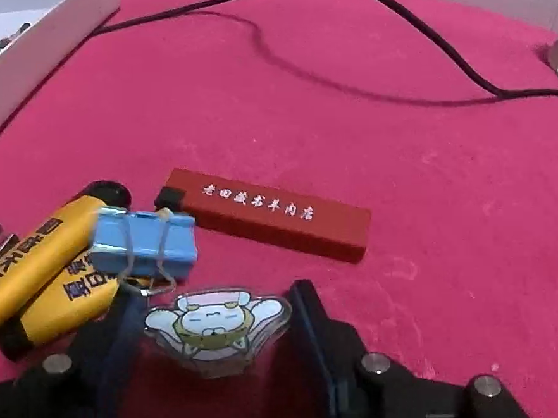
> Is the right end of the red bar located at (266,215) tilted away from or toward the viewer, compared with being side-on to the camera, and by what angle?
8 deg toward
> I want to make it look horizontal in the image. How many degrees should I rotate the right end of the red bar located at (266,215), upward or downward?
turn it 15 deg up
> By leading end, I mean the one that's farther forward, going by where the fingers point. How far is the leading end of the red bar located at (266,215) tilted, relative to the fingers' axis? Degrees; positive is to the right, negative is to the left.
-71
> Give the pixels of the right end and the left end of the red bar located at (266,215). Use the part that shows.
(368,241) and (163,188)
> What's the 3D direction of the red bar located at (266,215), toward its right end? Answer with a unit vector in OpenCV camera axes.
(0.96, 0.25, -0.10)
